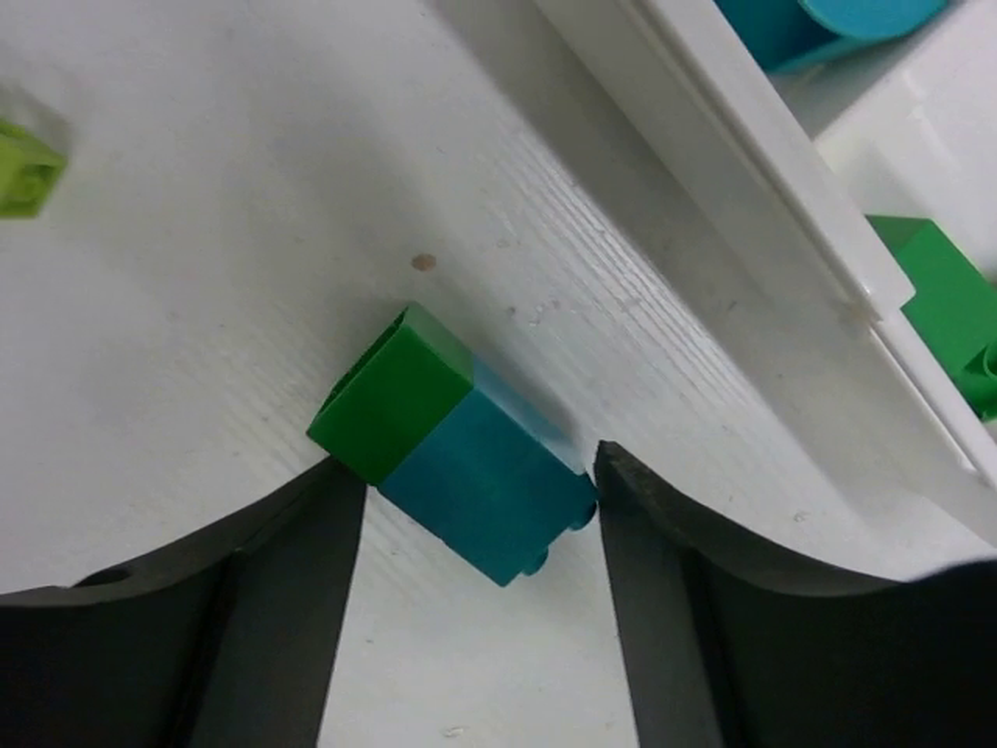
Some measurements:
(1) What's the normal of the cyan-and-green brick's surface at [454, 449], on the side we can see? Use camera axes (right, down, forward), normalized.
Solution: (0.08, 0.25, -0.96)
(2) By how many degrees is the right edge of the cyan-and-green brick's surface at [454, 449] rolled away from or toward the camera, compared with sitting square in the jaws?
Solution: 5 deg away from the camera
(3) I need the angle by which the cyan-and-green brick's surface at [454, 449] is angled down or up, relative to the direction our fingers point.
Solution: 35 deg up
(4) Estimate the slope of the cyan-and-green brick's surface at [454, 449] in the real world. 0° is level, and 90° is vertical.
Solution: 1 deg
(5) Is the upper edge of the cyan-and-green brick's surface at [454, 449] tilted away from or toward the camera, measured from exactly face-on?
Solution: toward the camera
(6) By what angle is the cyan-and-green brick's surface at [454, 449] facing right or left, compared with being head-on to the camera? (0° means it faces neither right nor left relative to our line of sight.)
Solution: 1 deg right
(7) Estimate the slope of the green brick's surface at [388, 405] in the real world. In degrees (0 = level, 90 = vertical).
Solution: 0 deg
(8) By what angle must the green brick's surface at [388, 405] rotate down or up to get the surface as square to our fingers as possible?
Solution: turn it 34 deg down
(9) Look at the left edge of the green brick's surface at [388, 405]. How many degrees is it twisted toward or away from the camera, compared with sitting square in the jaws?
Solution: 5 deg toward the camera
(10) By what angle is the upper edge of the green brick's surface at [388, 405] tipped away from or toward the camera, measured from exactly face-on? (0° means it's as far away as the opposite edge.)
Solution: 19 deg toward the camera
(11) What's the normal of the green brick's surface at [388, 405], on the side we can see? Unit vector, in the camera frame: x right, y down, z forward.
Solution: (0.08, 0.27, -0.96)
